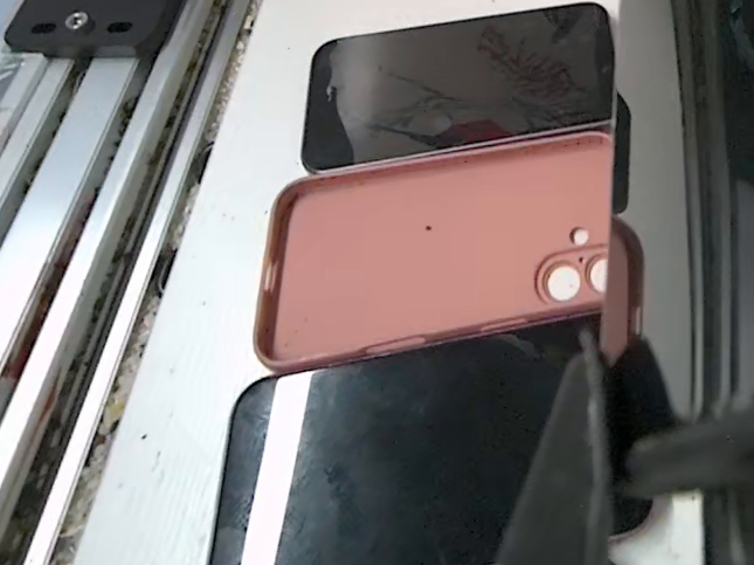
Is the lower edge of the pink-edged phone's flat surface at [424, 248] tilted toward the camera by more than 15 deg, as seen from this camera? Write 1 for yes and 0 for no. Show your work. Normal (right, down, forward): (-0.24, -0.39, -0.89)
Result: 1
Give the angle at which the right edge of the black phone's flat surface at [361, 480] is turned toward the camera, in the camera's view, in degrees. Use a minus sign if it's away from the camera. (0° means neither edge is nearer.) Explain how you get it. Normal (right, down, forward): (-0.25, -0.38, -0.89)
Result: 16
